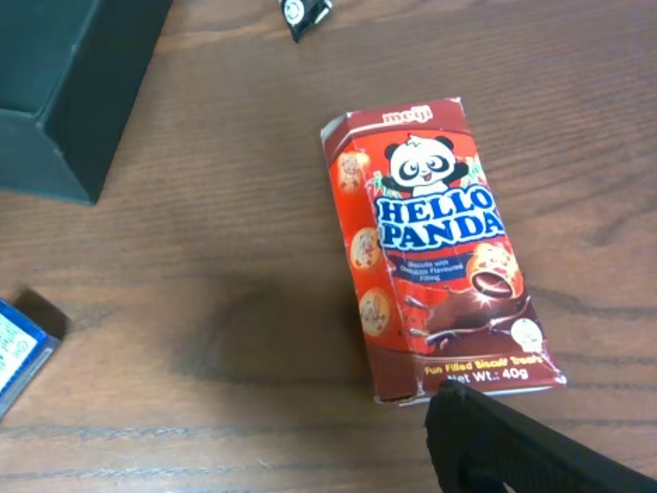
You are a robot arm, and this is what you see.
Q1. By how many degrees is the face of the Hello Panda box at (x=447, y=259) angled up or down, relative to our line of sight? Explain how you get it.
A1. Normal (right, down, forward): (0.04, -0.35, -0.94)
Result: Up by 20°

